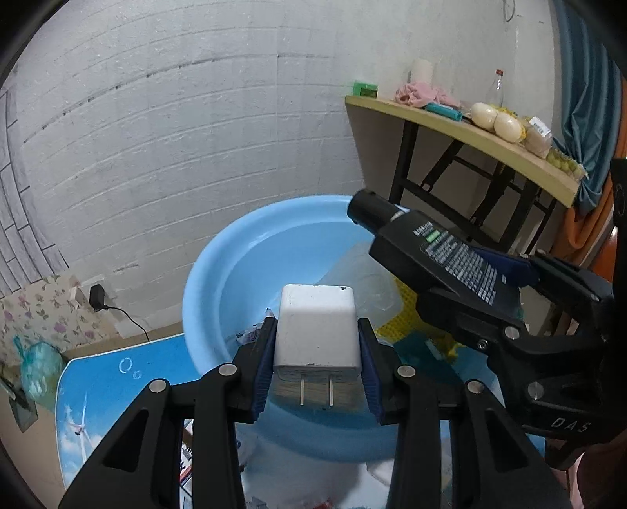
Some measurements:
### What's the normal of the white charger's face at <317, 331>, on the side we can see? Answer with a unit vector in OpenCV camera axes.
[0.04, -0.71, -0.70]

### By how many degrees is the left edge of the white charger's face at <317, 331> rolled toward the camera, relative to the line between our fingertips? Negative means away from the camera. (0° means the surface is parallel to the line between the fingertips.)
2

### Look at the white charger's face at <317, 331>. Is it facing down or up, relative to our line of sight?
up

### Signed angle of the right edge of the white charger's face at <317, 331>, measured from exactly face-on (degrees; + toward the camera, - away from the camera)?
-4

